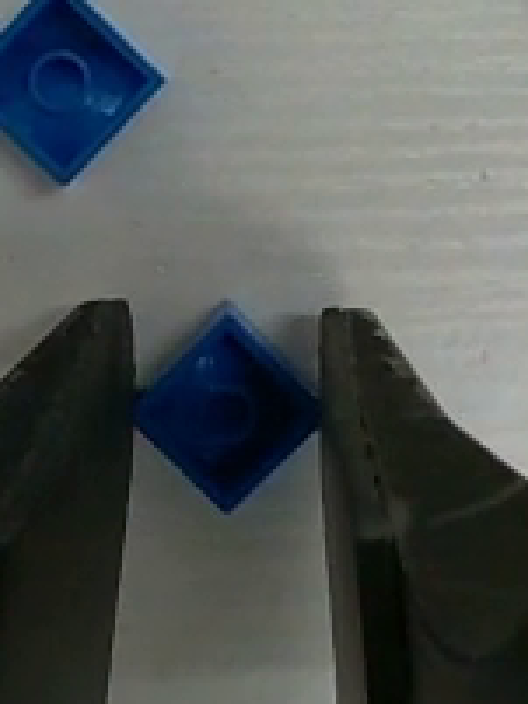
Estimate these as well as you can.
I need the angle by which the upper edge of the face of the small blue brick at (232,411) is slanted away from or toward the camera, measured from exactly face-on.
16 degrees toward.
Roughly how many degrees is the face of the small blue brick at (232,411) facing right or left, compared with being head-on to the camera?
2 degrees right.
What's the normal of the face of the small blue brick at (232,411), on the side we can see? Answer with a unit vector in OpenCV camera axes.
x=0.06, y=0.24, z=-0.97
